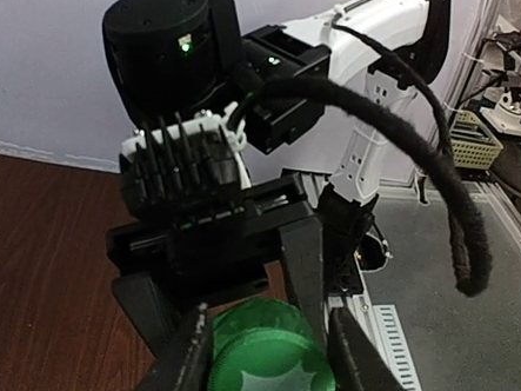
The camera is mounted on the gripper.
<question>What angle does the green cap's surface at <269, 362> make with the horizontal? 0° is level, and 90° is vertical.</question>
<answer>38°</answer>
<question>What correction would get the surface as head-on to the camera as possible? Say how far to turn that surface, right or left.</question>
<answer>Turn it left by 7°</answer>
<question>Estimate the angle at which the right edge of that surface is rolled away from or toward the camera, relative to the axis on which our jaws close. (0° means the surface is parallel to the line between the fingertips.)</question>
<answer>Away from the camera by 7°</answer>
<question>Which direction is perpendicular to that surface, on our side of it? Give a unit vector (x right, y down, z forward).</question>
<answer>x=0.10, y=-0.19, z=-0.98</answer>
